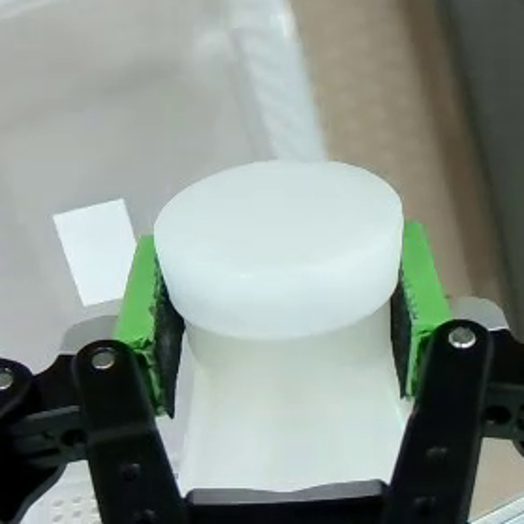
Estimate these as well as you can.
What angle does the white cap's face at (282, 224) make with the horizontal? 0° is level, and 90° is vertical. 77°
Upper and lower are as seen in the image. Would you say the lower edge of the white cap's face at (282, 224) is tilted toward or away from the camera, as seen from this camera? Toward
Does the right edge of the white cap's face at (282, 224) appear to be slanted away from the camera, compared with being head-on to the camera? No
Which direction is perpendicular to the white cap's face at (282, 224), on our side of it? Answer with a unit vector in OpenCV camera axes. [-0.10, -0.77, -0.63]
